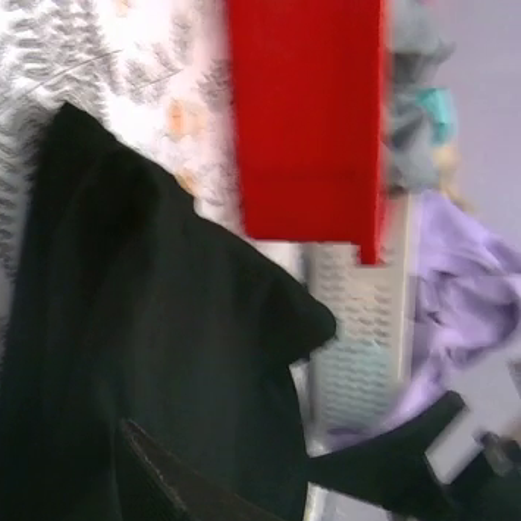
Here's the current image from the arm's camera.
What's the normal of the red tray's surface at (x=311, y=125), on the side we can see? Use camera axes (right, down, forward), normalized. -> x=-0.42, y=0.35, z=-0.84
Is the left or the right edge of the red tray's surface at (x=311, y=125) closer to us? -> the right edge
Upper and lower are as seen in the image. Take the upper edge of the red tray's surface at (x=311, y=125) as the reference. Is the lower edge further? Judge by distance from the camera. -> yes
